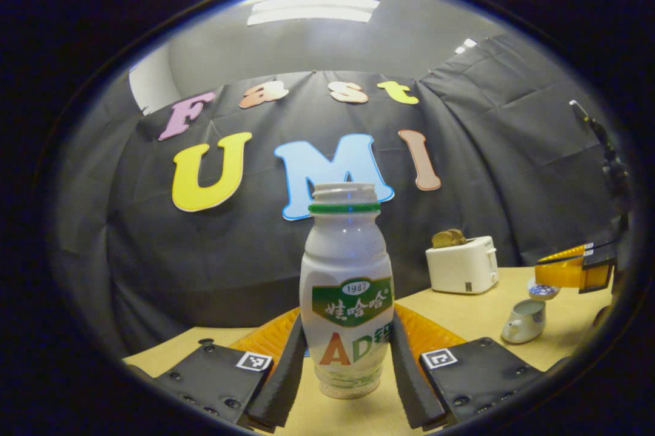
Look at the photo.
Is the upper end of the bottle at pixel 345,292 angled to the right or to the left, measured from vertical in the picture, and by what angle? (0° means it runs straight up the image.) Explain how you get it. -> Ends: upper 346,182; lower 344,398
Result: 1 degree right
